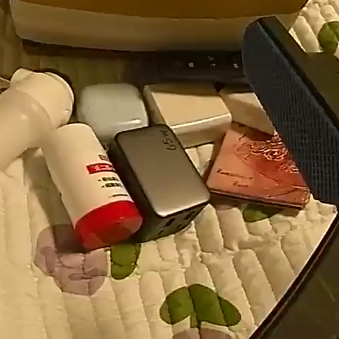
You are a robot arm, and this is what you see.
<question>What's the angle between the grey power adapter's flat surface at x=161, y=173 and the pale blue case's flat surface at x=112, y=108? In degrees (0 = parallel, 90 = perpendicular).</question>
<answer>11 degrees.</answer>
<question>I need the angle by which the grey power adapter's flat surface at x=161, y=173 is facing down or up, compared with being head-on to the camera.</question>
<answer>Up by 33 degrees.</answer>
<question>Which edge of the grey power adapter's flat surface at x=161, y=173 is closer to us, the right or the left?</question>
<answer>The left edge.</answer>
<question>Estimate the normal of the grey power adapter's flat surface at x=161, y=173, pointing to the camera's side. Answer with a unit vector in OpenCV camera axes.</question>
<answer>x=0.34, y=-0.53, z=-0.78</answer>
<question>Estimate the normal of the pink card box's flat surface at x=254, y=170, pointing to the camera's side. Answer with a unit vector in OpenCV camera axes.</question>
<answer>x=0.06, y=-0.61, z=-0.79</answer>
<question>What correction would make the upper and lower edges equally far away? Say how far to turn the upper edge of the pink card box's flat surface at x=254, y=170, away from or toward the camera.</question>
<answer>Turn it toward the camera by 38 degrees.</answer>
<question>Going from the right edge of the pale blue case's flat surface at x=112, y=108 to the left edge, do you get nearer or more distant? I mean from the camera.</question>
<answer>Nearer.</answer>
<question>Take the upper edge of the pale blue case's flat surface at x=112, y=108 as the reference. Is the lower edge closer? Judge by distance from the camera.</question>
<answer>Yes.</answer>
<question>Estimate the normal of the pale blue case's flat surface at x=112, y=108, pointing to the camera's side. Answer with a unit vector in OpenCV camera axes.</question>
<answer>x=0.22, y=-0.41, z=-0.88</answer>
